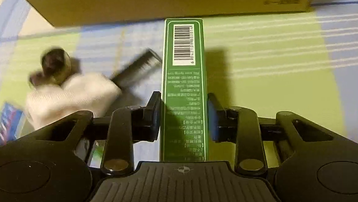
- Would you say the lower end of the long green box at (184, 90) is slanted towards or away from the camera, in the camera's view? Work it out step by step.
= Ends: lower (183, 162); upper (186, 18)
Axis, upper to lower (right, down, forward): (-0.03, 0.94, -0.34)
Result: towards the camera
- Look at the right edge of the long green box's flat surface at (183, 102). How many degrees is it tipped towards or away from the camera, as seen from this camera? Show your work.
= Normal (right, down, forward): (-0.05, -0.35, -0.94)
Result: towards the camera by 2 degrees
